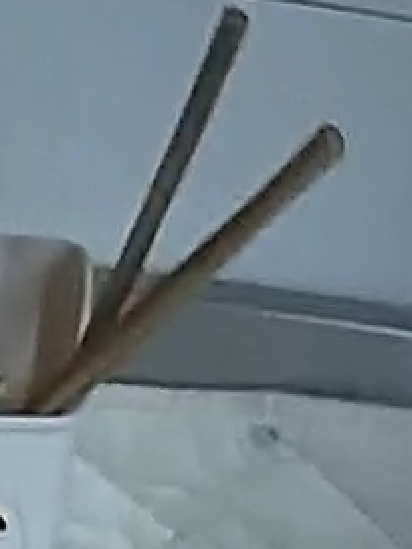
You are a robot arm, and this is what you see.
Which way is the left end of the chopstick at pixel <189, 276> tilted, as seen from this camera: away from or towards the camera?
Away from the camera
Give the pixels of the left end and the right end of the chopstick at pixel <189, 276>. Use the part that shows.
<32, 415> and <341, 133>
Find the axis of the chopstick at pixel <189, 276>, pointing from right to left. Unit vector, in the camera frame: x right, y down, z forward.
[-0.65, 0.57, 0.50]
